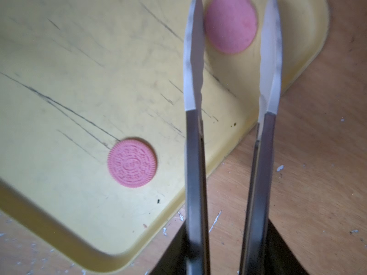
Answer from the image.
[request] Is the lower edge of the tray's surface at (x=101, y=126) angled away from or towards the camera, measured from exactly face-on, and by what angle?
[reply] away from the camera by 7 degrees
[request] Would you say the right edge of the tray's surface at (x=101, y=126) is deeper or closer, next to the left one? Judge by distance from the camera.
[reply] closer
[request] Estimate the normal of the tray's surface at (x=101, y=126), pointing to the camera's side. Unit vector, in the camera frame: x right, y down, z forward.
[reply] x=-0.20, y=0.16, z=-0.97
